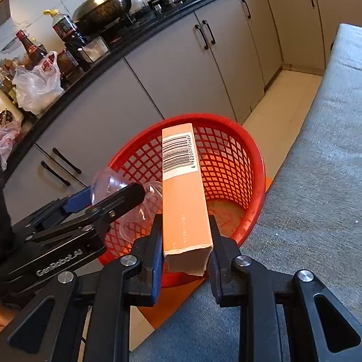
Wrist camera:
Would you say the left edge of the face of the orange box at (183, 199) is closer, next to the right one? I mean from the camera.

Nope

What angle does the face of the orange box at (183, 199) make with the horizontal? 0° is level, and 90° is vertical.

13 degrees

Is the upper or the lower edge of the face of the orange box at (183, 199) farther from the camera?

The upper edge

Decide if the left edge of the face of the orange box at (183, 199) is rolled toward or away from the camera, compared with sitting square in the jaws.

Away from the camera

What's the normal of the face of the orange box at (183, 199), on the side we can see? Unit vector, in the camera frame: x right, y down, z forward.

[-0.22, -0.65, -0.72]

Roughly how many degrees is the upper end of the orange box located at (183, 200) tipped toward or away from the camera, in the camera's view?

42 degrees away from the camera

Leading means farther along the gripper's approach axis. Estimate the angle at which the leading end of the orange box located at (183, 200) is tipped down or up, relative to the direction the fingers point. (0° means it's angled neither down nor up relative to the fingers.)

29 degrees up

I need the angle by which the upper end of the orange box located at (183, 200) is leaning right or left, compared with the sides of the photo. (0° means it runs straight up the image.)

4 degrees left

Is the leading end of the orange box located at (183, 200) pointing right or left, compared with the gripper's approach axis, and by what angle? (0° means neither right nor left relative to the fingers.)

4 degrees left

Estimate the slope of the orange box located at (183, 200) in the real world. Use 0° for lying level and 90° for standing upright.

4 degrees

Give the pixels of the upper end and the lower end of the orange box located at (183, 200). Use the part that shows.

(177, 123) and (189, 277)

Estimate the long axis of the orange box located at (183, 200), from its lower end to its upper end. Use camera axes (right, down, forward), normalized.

[-0.05, -0.75, 0.66]

